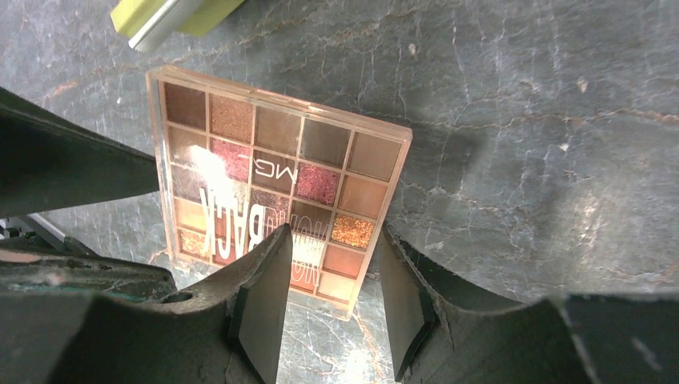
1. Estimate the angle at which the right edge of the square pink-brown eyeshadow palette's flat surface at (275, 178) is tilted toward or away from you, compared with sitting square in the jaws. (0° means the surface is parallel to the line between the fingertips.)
toward by 13°
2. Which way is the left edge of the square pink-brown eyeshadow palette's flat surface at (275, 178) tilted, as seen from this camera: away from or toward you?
away
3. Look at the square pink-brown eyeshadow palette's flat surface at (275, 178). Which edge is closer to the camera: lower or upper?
upper
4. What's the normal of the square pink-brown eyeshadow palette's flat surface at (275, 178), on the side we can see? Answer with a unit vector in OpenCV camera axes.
[-0.22, 0.50, -0.84]
